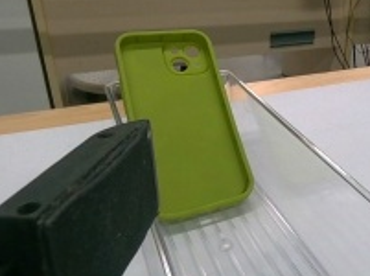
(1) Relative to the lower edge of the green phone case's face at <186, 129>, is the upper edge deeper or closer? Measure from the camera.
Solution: deeper
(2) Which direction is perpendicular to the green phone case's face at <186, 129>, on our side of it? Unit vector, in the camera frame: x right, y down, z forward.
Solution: x=0.06, y=-0.39, z=-0.92
